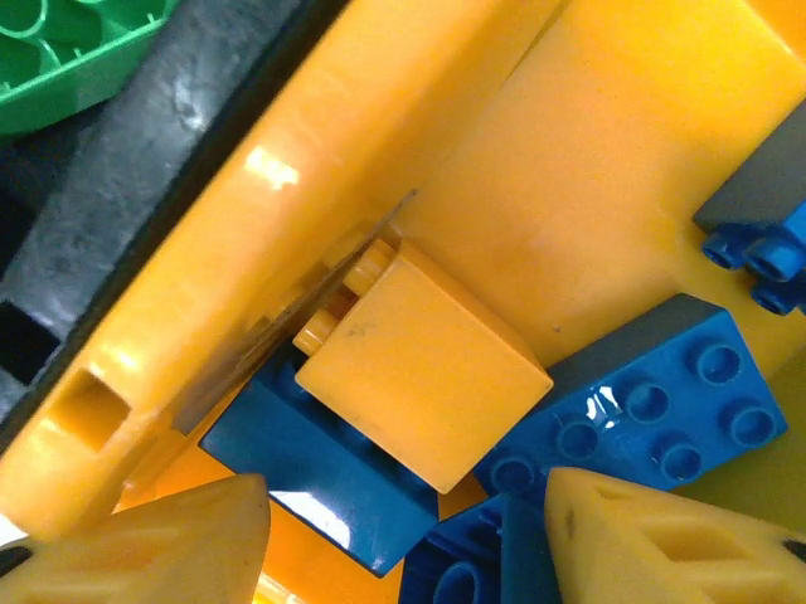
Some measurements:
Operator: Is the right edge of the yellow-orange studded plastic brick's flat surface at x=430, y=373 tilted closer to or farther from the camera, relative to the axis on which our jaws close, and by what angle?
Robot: Closer to the camera by 1 degree.
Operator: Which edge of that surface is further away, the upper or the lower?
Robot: The lower edge.
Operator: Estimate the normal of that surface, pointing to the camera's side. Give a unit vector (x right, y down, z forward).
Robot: x=-0.01, y=0.18, z=-0.98
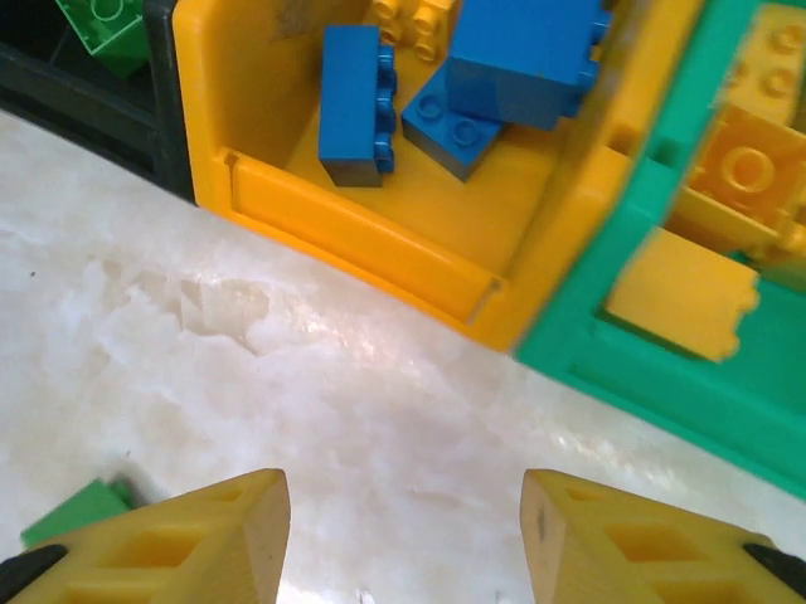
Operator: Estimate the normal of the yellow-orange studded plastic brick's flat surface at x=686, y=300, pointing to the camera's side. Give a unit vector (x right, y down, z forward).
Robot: x=-0.05, y=-0.08, z=-1.00
